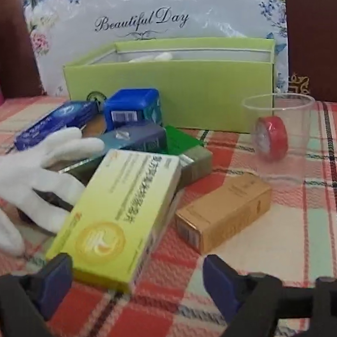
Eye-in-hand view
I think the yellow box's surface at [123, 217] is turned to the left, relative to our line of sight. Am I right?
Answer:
Yes
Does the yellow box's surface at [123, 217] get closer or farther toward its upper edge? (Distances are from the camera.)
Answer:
Farther
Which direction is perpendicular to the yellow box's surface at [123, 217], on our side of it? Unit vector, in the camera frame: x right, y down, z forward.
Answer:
x=-0.11, y=-0.72, z=-0.69
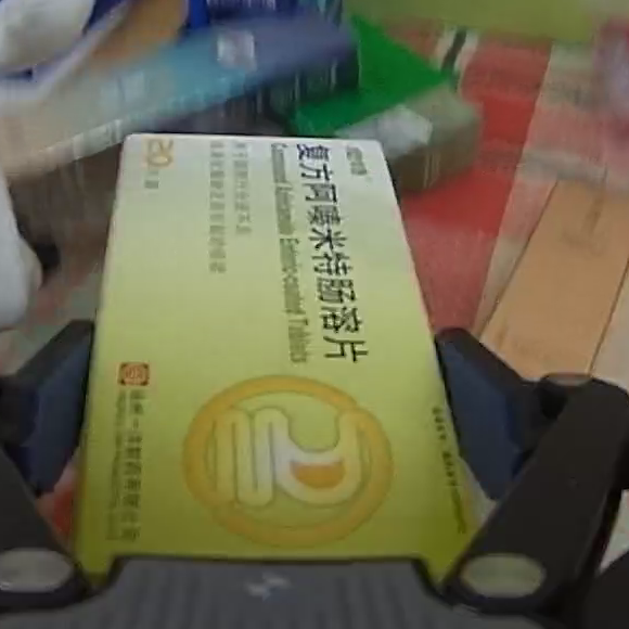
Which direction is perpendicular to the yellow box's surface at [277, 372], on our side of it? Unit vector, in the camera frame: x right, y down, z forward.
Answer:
x=0.12, y=-0.62, z=-0.77
